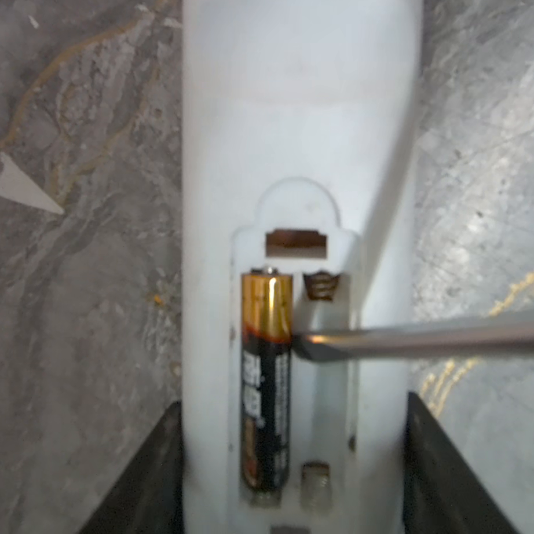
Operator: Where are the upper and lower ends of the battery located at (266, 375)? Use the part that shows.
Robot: (269, 268) and (263, 505)
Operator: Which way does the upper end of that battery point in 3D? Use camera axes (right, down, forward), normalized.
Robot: (0.02, -0.98, -0.20)
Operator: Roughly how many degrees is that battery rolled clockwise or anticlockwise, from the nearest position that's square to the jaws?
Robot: 2° clockwise
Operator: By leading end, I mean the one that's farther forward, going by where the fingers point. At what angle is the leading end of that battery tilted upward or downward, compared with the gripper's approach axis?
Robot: 65° up
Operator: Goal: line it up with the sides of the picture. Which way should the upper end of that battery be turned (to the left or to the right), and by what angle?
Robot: turn it 1° left
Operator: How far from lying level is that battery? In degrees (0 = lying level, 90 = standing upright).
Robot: 1°
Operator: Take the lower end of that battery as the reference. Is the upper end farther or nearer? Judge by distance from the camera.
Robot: nearer
